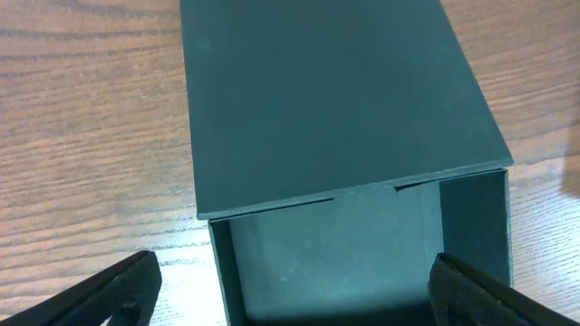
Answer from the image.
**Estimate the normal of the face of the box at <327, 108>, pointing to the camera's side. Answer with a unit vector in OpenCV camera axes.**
(0.02, -0.33, -0.94)

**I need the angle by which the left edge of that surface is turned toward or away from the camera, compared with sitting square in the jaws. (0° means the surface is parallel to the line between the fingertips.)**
1 degree toward

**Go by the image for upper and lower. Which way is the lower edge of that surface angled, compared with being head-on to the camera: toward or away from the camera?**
toward

